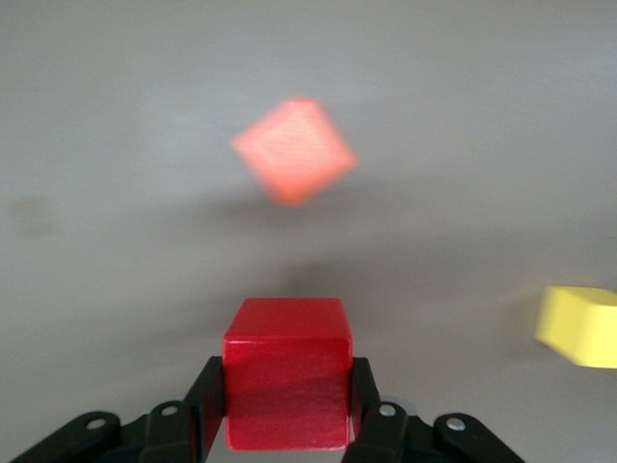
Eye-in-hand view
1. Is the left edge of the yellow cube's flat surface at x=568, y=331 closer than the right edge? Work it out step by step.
Normal (right, down, forward): x=-0.99, y=-0.06, z=-0.11
Result: Nope
